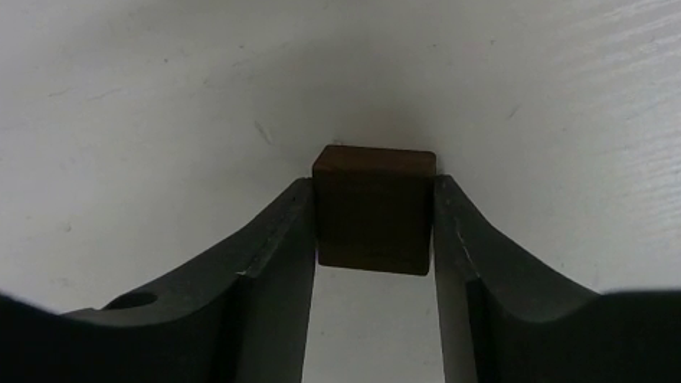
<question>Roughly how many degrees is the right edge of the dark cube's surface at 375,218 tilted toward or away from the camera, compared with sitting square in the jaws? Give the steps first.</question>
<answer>Normal (right, down, forward): (-0.19, 0.48, -0.86)
Line between the fingertips: (0.99, -0.01, -0.10)
Result: toward by 6 degrees</answer>
